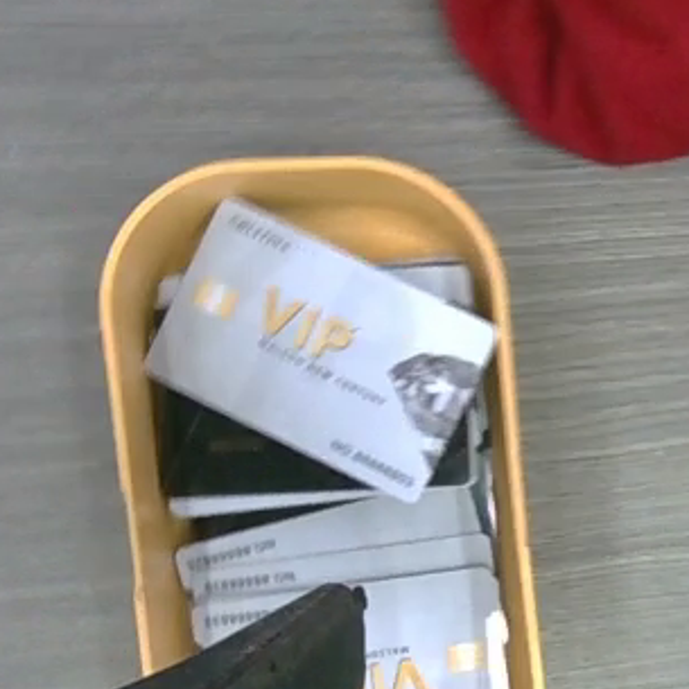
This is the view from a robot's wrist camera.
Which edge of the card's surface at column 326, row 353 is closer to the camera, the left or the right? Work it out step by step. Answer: Normal (right, down, forward): (-0.30, -0.12, -0.95)
Result: Right
